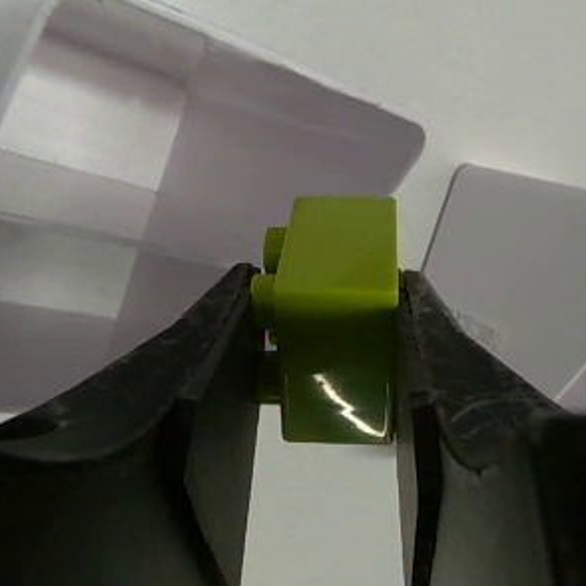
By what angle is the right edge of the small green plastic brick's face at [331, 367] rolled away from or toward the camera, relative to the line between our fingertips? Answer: 0°.
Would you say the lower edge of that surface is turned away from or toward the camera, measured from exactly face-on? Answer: Away.
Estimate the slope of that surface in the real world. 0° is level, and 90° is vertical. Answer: 39°.
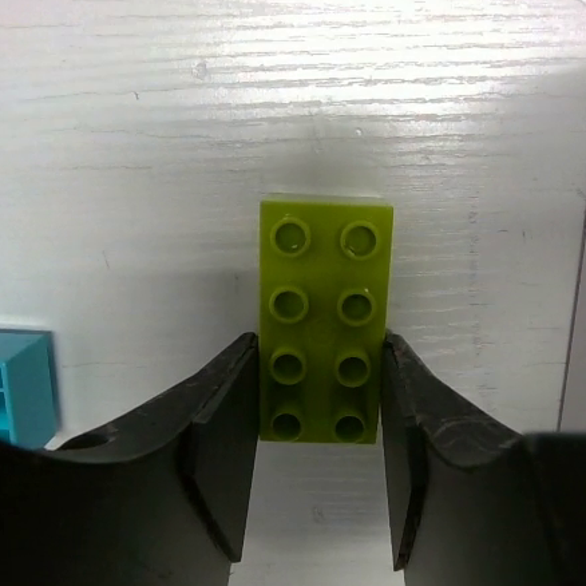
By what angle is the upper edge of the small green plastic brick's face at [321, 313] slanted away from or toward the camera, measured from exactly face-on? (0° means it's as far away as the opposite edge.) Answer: 16° toward.
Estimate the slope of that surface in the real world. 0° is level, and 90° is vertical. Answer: 3°.
